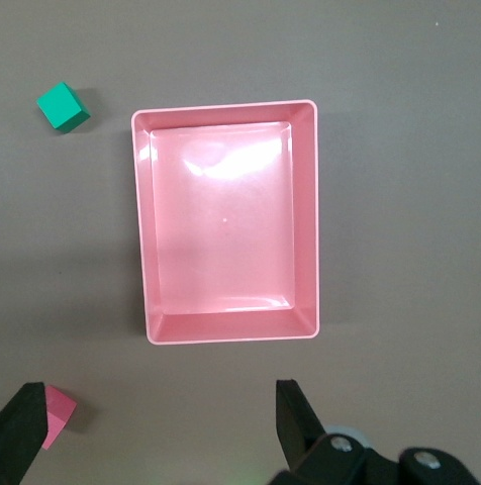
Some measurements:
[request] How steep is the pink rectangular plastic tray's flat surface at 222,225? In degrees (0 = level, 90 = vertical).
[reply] 0°
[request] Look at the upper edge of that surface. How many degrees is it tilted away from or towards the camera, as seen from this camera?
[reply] towards by 6°
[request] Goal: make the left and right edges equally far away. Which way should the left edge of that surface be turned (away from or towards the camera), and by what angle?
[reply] turn it away from the camera by 3°
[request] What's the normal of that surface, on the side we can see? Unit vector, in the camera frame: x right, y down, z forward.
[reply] (0.10, 0.15, -0.98)
